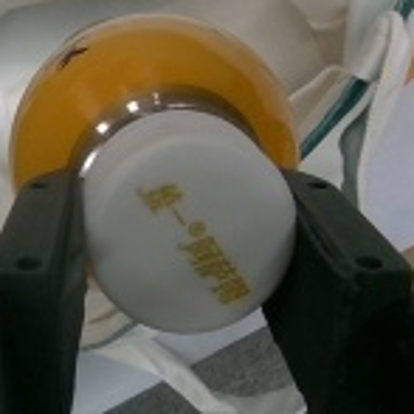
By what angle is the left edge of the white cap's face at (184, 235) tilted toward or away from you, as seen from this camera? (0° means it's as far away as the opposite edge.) Toward by 5°.
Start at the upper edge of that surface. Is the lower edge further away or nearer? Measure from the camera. Further away.
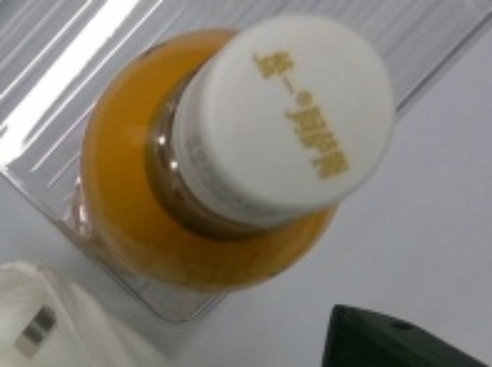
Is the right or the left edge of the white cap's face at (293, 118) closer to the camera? Left.
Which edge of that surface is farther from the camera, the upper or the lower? Upper.
